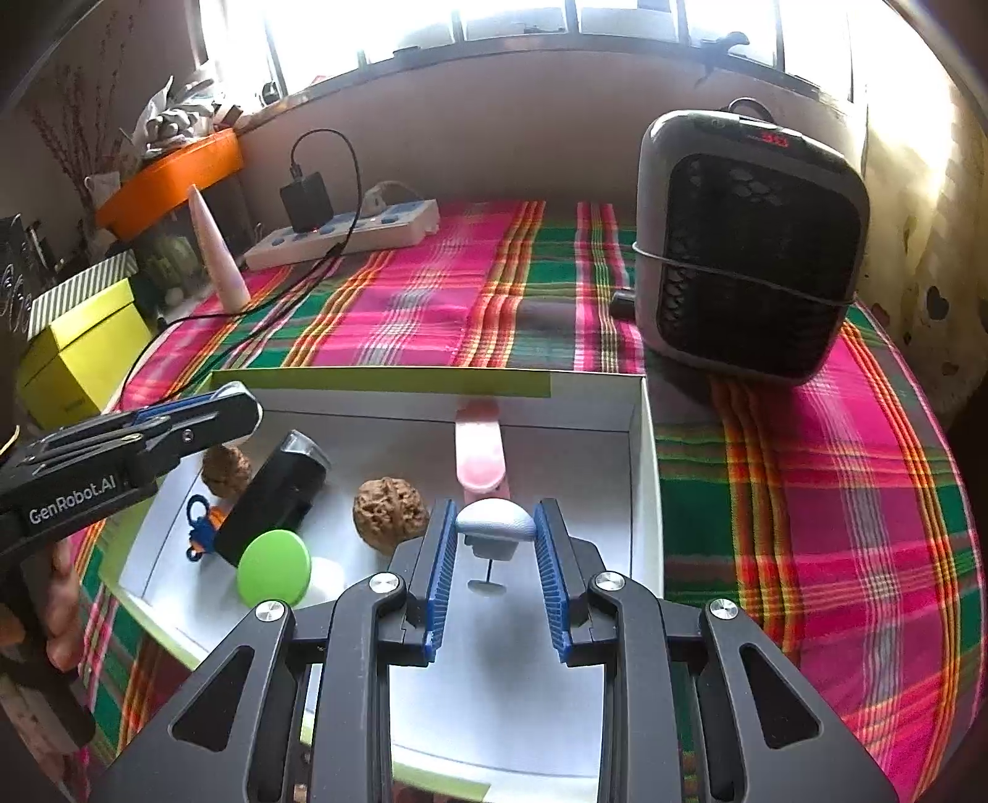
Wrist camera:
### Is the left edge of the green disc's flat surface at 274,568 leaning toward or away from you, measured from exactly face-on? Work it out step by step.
Normal (right, down, forward): (-0.09, -0.68, -0.73)
Result: Away from me

